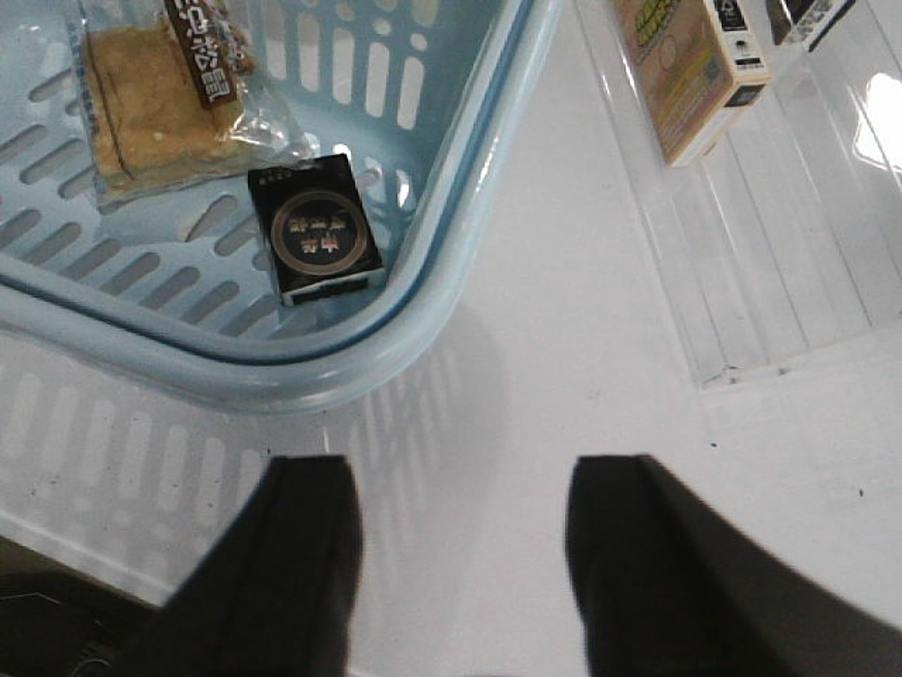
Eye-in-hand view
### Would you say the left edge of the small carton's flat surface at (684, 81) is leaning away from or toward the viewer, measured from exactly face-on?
Away.

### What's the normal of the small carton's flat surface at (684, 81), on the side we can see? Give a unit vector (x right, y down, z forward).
(-0.96, 0.18, -0.21)

